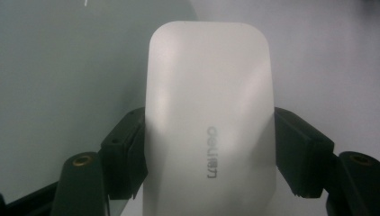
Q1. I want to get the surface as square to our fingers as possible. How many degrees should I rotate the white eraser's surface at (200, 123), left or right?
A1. Turn it right by 1 degree.

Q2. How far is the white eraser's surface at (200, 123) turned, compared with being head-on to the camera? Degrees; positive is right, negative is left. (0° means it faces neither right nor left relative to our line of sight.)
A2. 3

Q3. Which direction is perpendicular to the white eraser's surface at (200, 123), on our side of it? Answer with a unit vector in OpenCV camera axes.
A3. x=0.00, y=-0.16, z=-0.99

